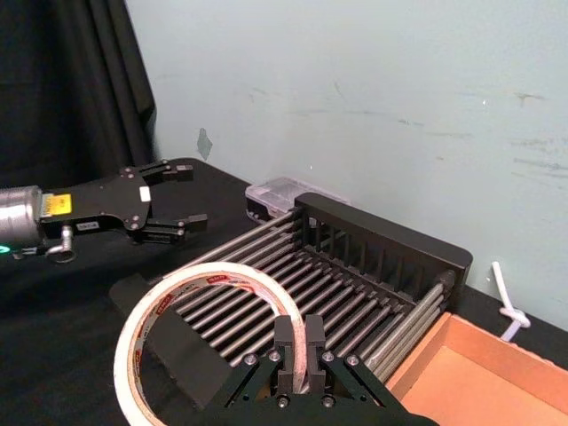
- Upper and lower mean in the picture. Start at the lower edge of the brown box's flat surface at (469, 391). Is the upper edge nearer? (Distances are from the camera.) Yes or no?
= No
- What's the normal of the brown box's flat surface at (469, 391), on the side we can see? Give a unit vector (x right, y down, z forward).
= x=-0.04, y=-0.88, z=-0.47
